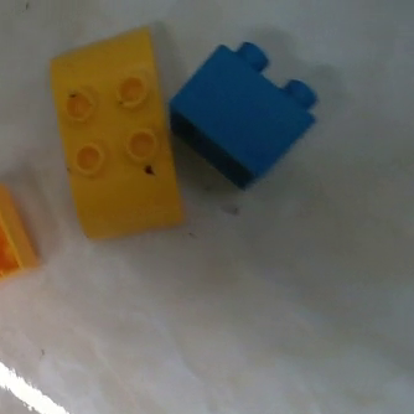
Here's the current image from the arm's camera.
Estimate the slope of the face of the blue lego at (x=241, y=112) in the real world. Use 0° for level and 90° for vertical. 0°
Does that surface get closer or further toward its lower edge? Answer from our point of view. closer
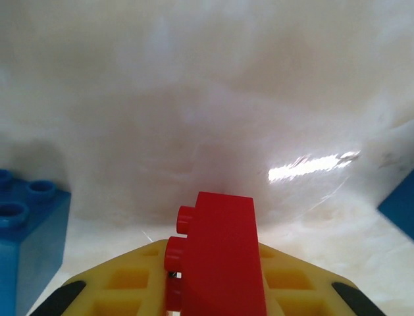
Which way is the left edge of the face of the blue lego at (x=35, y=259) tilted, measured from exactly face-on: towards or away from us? towards
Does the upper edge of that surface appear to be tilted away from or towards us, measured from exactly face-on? towards
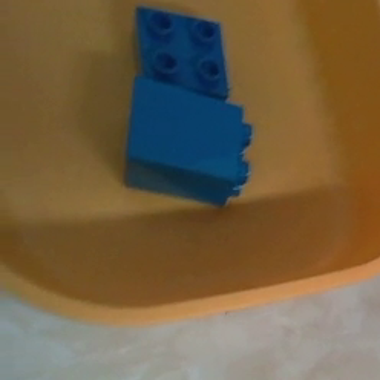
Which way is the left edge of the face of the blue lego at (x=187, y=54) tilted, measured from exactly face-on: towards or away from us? towards
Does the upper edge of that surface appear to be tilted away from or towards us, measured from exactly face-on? away
